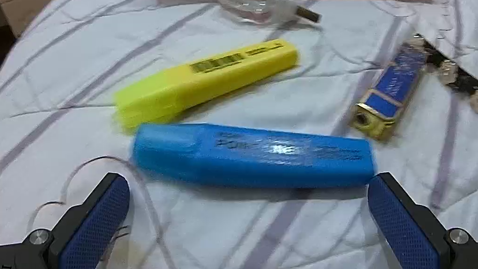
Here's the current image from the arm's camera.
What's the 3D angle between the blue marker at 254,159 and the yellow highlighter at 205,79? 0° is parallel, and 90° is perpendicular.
34°
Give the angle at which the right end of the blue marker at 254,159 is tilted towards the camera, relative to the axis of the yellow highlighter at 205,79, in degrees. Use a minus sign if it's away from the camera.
16
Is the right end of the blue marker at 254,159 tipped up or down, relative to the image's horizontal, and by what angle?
Down by 4°
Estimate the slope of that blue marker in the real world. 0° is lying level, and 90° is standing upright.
1°
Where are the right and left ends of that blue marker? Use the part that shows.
375,163 and 133,146
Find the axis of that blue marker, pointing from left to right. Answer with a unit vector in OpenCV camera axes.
x=1.00, y=0.07, z=-0.04
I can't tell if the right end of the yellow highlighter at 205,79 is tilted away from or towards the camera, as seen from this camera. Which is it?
Away from the camera
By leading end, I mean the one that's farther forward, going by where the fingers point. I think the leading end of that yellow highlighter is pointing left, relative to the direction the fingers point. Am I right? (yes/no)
No
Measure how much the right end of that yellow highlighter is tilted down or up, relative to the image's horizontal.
Up by 21°
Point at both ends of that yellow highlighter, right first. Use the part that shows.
295,46 and 116,113
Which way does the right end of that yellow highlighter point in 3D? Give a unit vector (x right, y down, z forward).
x=0.87, y=-0.40, z=0.28
